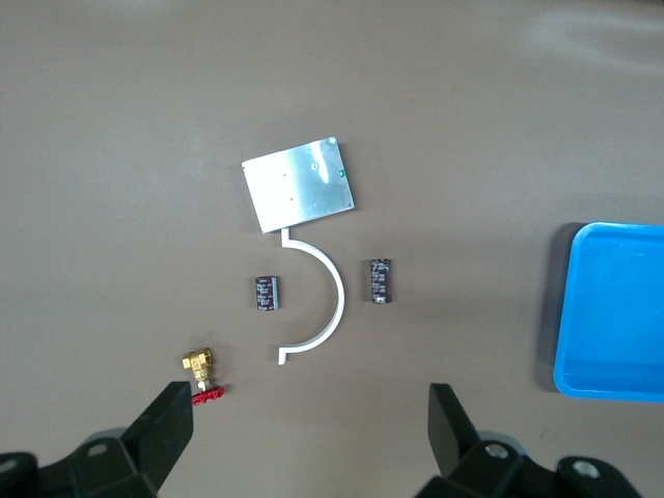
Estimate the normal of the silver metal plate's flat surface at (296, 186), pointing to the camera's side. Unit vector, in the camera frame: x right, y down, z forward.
x=0.04, y=0.13, z=-0.99
